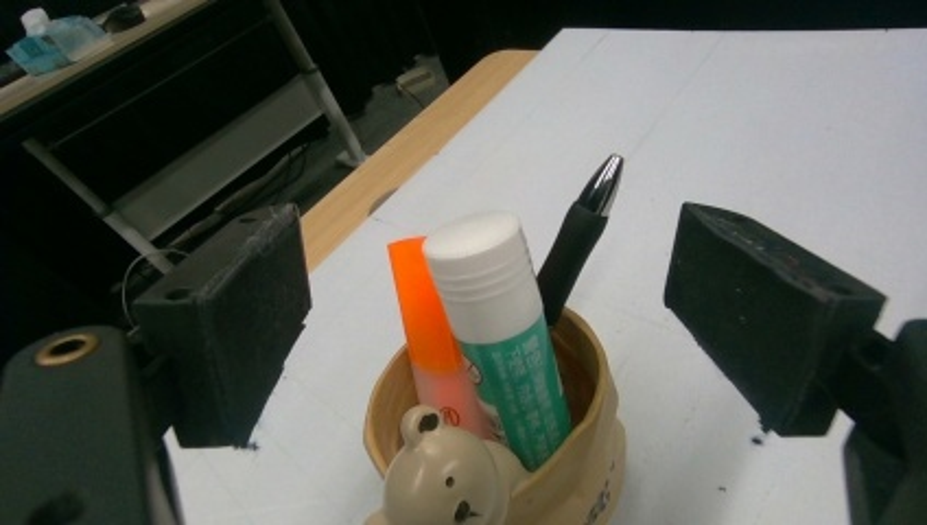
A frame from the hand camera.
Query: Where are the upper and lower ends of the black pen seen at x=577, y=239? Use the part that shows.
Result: x=616, y=154 and x=539, y=319
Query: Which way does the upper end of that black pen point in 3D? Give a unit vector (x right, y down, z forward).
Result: x=0.33, y=-0.87, z=-0.37
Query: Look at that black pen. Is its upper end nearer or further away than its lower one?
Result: Nearer
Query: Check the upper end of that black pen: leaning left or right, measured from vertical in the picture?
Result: Right
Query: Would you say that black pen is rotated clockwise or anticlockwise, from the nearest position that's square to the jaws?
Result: Clockwise
